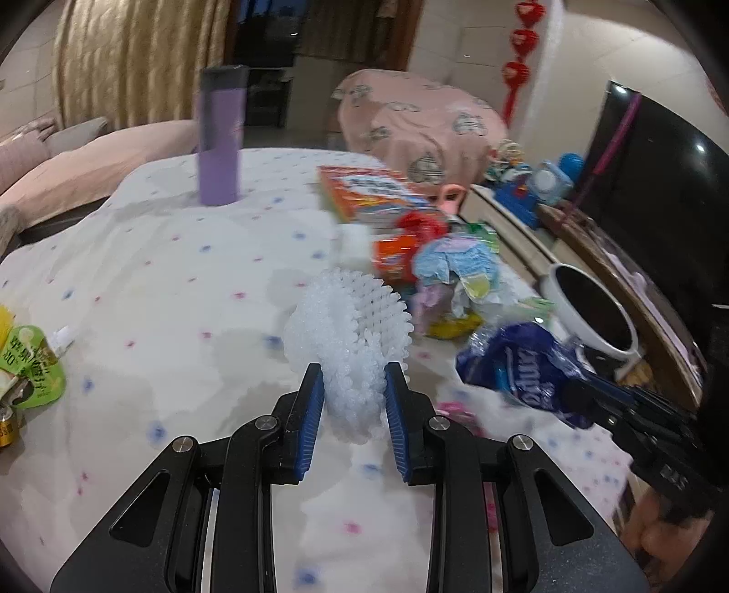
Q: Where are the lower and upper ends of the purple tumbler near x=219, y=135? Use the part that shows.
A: x=221, y=205 and x=224, y=66
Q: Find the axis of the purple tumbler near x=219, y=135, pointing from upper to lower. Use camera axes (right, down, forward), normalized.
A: (-0.22, 0.70, 0.68)
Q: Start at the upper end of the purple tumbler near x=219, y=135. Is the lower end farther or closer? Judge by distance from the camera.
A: farther
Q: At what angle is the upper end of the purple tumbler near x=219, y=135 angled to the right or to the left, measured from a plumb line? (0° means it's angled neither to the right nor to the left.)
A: 0°
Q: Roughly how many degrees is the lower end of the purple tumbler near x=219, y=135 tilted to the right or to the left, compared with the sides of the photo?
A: left by 1°
